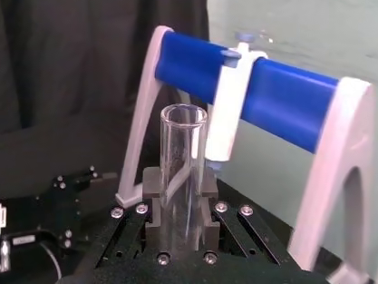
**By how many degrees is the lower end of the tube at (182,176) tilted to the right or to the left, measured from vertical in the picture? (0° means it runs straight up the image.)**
left by 3°

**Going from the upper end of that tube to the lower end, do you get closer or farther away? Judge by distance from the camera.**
farther away

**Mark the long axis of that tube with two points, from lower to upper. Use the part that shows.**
(178,256) and (186,104)

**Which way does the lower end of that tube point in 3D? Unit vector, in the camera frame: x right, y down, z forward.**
(-0.06, 0.93, 0.35)

